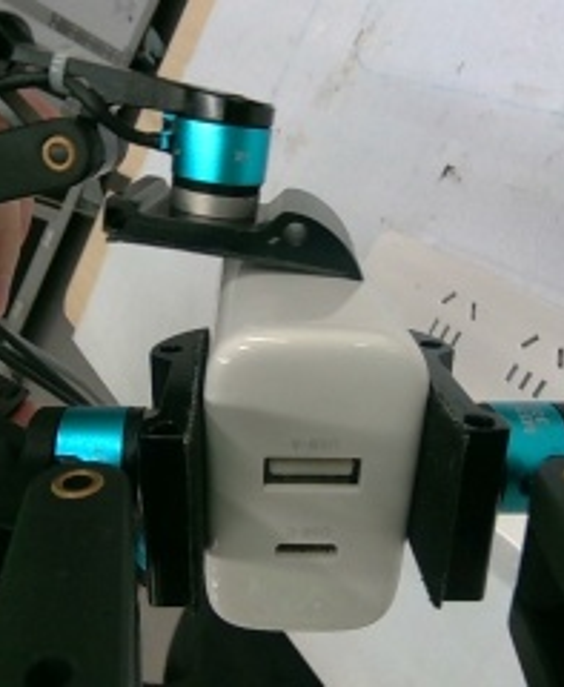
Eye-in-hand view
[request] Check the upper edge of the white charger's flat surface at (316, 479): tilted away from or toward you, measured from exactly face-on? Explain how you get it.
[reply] Normal (right, down, forward): (0.09, 0.33, -0.94)
Result: Toward
